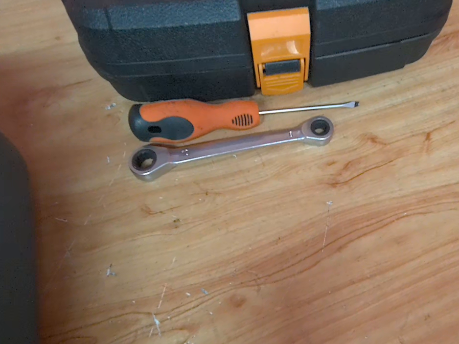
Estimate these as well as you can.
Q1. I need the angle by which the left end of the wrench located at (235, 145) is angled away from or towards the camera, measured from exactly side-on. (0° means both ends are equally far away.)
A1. away by 2 degrees

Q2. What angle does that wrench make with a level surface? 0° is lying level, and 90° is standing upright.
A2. 1 degree

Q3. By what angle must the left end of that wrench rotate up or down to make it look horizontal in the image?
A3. turn it up by 11 degrees

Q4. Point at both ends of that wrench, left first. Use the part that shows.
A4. (128, 165) and (333, 127)

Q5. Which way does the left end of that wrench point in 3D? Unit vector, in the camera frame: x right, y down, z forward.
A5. [-0.98, 0.20, 0.07]

